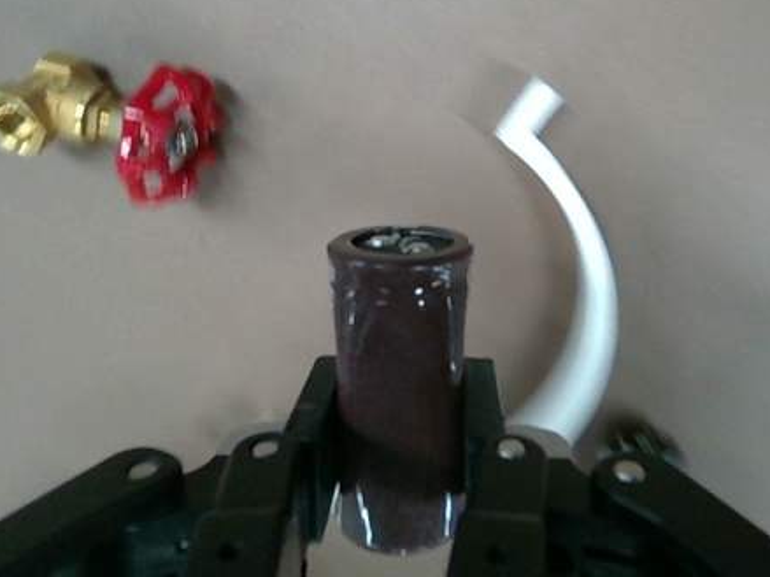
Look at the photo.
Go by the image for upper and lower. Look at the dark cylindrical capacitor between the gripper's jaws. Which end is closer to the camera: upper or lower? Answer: upper
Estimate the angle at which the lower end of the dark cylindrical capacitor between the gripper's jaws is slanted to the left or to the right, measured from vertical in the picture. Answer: 1 degree right
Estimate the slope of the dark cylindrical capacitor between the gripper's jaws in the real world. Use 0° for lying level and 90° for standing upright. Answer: 1 degree
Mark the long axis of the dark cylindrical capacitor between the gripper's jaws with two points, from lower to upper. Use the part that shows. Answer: (399, 550) and (396, 227)
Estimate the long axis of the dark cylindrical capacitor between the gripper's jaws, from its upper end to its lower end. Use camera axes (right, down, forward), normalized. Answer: x=0.02, y=0.96, z=0.29
